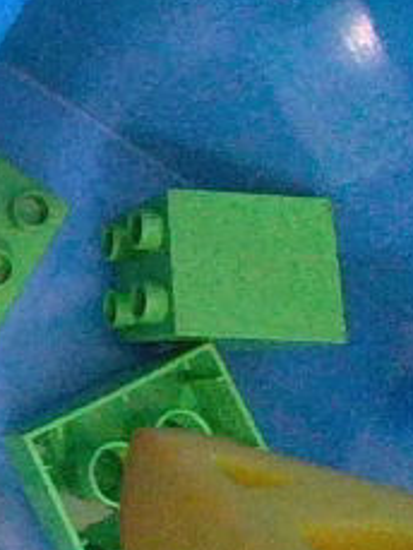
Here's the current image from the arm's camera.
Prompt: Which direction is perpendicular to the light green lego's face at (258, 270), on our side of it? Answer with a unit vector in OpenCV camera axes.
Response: [0.42, -0.13, -0.90]

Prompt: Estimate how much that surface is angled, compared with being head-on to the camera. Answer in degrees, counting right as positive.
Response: 28

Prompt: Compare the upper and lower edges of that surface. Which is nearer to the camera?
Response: lower

